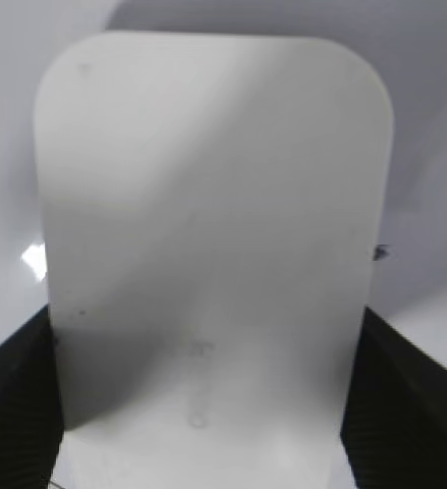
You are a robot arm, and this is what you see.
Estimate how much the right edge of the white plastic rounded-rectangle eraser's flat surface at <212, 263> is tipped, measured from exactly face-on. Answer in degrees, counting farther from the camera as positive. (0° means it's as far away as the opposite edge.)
-3

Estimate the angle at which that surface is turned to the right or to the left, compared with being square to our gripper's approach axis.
To the left by 5 deg

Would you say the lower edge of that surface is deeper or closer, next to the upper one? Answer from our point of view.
Deeper

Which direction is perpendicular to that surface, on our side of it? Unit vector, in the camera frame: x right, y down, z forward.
(-0.02, 0.39, -0.92)

